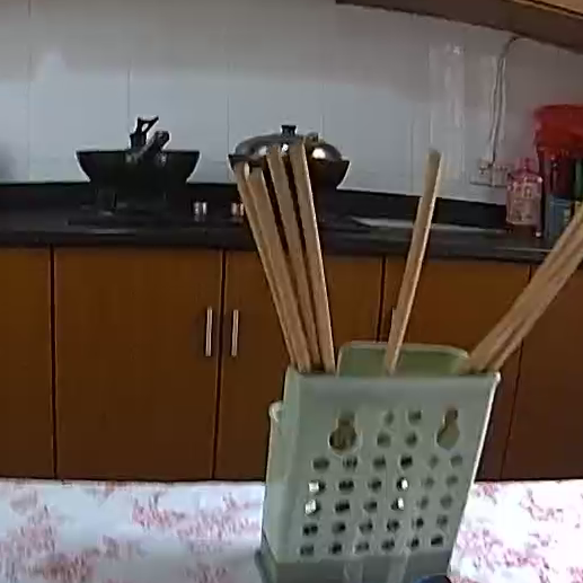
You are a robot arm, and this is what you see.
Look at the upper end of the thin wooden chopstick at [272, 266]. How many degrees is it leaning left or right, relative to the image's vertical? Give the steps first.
Ends: upper [240, 161]; lower [301, 372]
Result: Left by 16 deg
